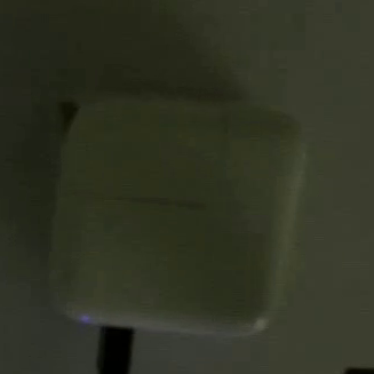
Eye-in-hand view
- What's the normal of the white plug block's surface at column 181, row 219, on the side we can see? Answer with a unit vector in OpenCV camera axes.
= [0.13, 0.15, -0.98]
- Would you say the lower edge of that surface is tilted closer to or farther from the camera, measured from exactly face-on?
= farther
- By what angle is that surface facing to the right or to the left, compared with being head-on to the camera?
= 7° right
